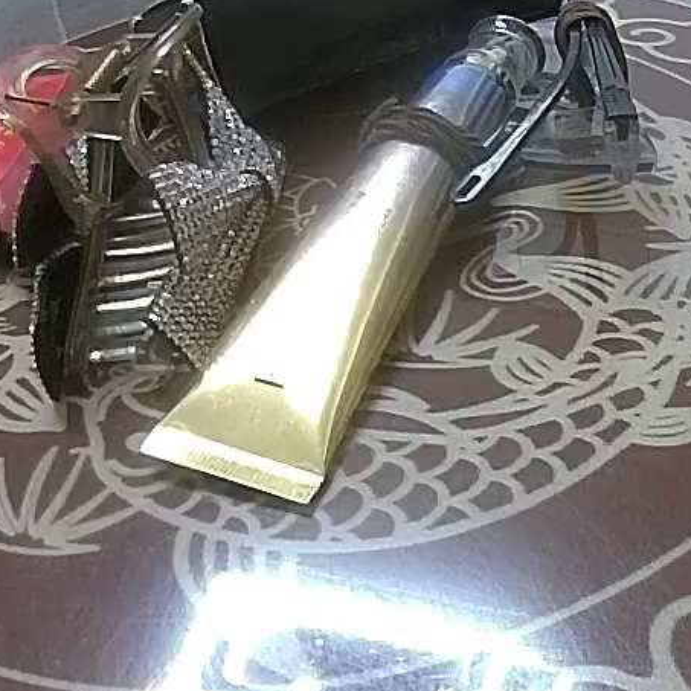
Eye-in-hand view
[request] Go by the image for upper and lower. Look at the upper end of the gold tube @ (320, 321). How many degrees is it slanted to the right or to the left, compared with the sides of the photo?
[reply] To the right by 32 degrees.
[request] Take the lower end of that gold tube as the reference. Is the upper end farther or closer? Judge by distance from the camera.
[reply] Farther.
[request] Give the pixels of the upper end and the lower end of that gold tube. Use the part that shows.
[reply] (431, 150) and (218, 497)
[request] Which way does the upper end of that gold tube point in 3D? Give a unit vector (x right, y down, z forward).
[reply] (0.43, -0.74, 0.52)
